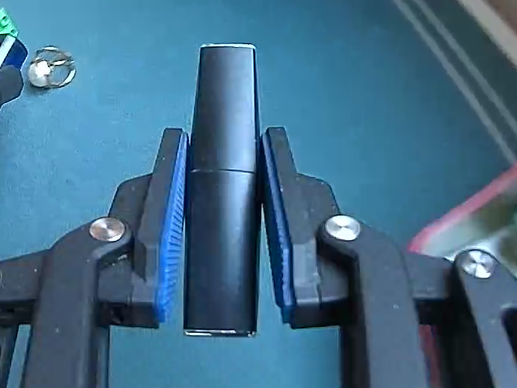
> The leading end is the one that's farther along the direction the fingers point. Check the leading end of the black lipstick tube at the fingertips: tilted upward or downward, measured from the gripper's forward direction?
upward
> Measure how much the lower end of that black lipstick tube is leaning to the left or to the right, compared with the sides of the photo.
1° to the left
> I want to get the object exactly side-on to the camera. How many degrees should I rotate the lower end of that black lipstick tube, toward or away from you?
turn it 19° away from me
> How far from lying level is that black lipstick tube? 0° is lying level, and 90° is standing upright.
11°
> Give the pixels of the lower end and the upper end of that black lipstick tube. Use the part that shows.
(218, 336) and (226, 44)
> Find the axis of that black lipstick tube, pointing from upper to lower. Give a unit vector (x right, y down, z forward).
(0.01, 0.96, -0.29)
